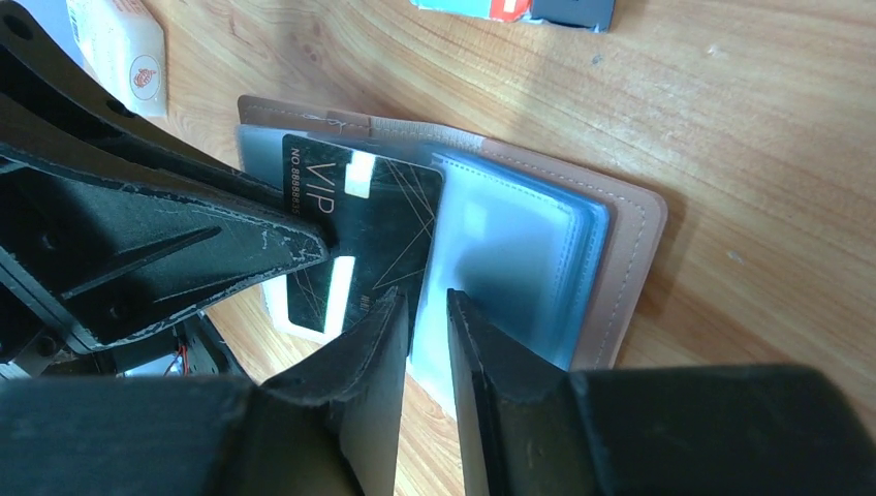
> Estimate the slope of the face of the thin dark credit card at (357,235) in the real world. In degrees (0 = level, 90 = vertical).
29°
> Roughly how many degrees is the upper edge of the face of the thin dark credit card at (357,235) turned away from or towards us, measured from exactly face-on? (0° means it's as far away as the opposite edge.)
27° towards
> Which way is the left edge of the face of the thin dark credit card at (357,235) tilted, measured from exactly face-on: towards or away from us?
away
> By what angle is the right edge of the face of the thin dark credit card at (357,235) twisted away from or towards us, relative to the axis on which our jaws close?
14° towards
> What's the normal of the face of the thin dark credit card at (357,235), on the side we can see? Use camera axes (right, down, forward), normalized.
[-0.25, 0.44, -0.86]
